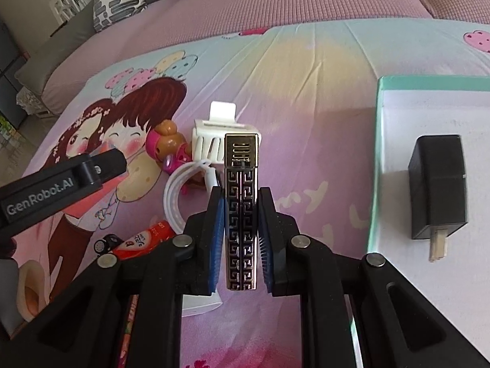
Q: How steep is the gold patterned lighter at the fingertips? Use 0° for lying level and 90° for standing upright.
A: 33°
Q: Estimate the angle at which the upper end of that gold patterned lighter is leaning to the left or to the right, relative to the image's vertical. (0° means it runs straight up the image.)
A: 1° to the left
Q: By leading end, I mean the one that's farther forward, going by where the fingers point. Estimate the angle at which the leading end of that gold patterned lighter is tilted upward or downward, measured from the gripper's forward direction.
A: 68° upward
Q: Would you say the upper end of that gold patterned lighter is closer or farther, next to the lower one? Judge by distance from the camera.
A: Closer
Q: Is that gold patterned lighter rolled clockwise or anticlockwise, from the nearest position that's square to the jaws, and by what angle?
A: 1° anticlockwise
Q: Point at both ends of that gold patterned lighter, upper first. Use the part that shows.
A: <239, 133> and <241, 290>
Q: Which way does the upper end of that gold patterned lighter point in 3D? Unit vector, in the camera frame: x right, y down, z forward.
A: (-0.02, -0.99, -0.10)
